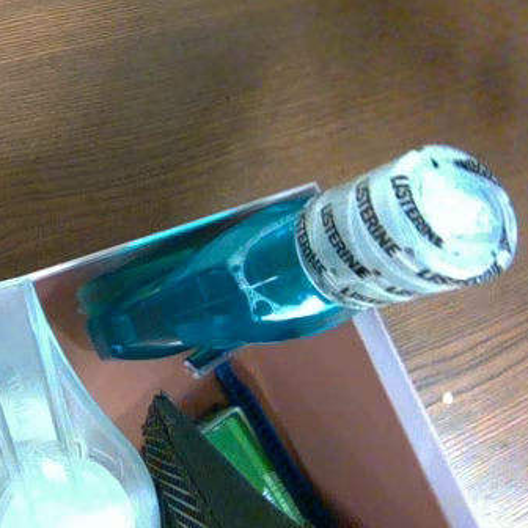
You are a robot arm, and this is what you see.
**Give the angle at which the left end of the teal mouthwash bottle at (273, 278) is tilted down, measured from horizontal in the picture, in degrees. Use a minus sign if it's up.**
18

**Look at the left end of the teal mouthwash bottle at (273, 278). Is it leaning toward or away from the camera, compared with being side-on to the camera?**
away

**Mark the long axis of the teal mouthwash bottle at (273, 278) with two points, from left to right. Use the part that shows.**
(90, 336) and (510, 202)

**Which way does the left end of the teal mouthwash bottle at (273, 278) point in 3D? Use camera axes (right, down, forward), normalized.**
(-0.75, 0.29, 0.60)

